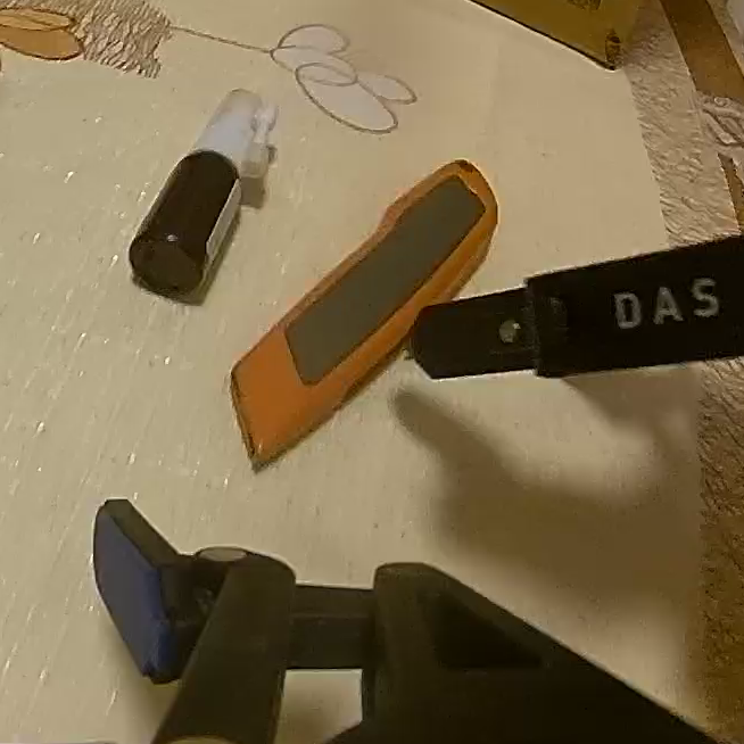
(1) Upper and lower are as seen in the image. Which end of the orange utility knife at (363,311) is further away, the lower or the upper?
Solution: The upper end
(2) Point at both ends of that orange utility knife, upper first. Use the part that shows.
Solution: (482,172) and (235,444)
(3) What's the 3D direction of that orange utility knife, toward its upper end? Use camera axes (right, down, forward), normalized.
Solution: [0.54, -0.59, 0.60]
